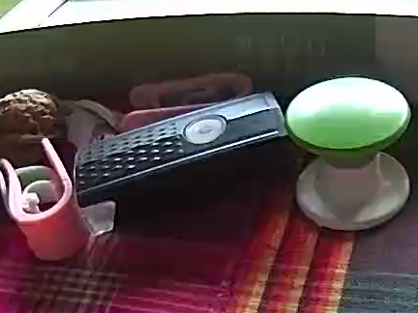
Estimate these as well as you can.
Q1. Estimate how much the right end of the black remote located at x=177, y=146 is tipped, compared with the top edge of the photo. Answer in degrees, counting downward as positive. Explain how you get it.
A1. Ends: right x=282, y=113; left x=73, y=183
Result: -18

